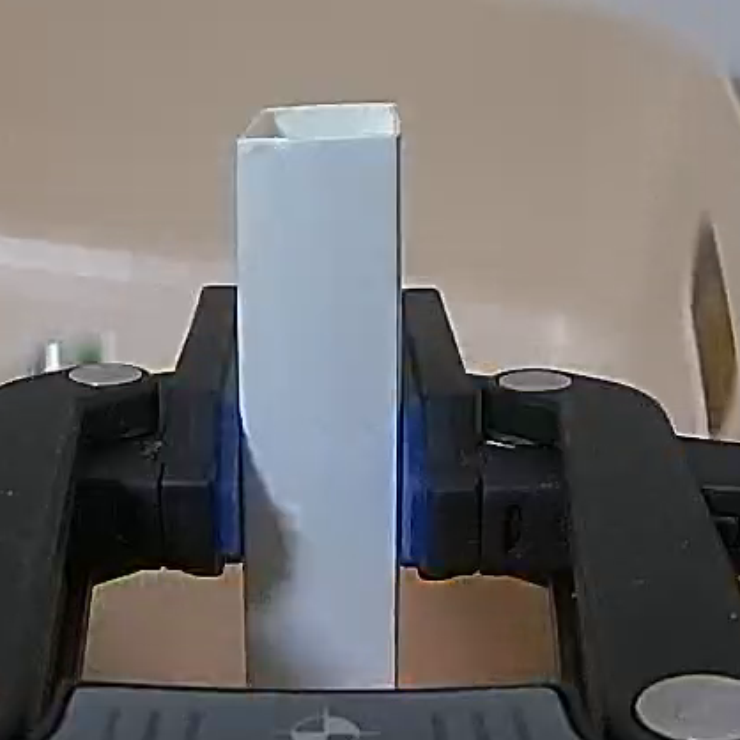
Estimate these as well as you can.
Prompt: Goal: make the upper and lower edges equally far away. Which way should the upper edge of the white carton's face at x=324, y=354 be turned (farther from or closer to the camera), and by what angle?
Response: Turn it 6 degrees farther from the camera.

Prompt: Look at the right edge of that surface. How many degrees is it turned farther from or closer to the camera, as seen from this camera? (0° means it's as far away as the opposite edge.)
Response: 4 degrees farther from the camera.

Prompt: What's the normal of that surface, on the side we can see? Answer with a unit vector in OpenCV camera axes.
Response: x=0.10, y=0.11, z=-0.99

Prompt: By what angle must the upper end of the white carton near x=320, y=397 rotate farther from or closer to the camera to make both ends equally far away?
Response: Turn it 9 degrees farther from the camera.

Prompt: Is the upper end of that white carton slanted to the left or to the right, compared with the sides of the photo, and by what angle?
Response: 1 degree to the right.

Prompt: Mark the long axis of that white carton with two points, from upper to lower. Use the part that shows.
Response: x=323, y=103 and x=317, y=689

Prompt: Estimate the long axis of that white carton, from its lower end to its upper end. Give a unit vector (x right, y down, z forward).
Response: x=0.01, y=-0.99, z=-0.12

